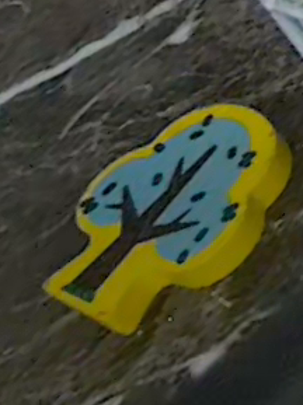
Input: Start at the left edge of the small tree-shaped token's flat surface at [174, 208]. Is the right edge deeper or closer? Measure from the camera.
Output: Closer.
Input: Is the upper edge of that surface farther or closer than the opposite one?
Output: Farther.
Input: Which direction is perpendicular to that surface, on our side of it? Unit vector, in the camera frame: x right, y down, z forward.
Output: [-0.43, -0.38, -0.82]
